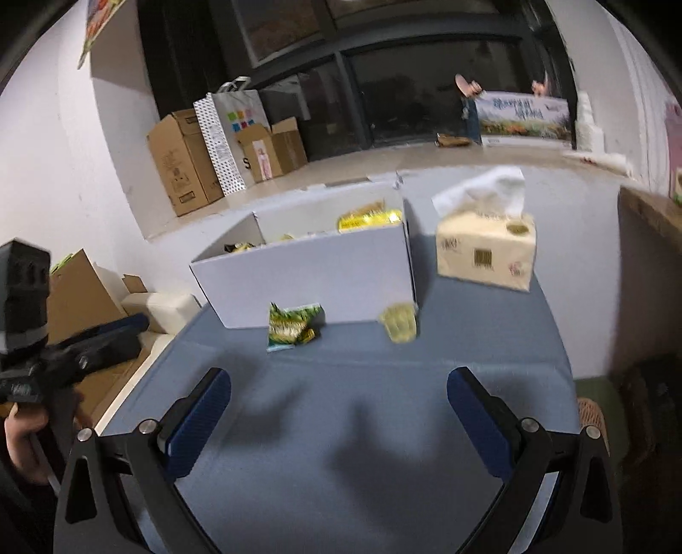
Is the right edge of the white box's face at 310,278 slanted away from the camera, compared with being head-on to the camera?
No.
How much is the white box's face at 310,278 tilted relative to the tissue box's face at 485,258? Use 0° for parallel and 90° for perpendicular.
27°.
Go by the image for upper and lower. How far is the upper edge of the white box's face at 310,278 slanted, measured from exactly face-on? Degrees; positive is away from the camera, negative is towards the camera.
-35
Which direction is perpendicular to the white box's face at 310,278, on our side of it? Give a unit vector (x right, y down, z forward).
[-0.16, 0.55, -0.82]
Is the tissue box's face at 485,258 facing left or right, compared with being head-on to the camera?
Left.
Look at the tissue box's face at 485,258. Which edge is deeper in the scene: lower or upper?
Lower.
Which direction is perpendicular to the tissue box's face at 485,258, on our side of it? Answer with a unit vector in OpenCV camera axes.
[-0.59, 0.53, -0.61]
